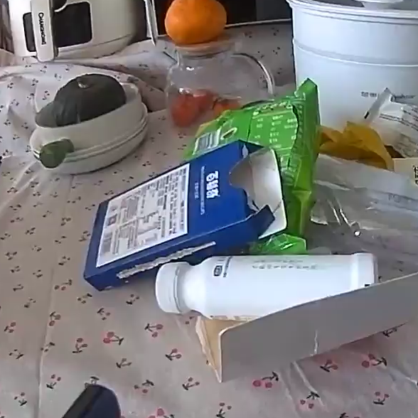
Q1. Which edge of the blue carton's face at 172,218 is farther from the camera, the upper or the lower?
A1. the upper edge

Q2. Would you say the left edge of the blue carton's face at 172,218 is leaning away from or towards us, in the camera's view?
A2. away from us

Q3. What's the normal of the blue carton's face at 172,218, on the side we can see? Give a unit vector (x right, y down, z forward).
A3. x=-0.47, y=-0.57, z=-0.68

